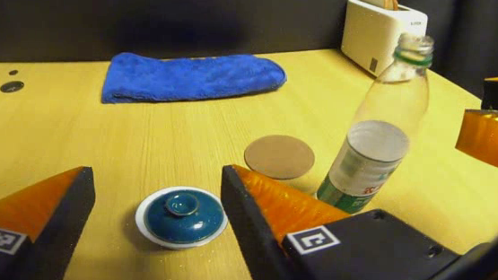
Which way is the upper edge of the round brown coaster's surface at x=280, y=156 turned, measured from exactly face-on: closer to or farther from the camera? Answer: farther from the camera
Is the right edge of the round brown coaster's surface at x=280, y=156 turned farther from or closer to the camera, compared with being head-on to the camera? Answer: farther from the camera
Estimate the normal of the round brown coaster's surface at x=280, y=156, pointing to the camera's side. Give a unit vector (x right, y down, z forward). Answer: (0.09, -0.76, -0.65)
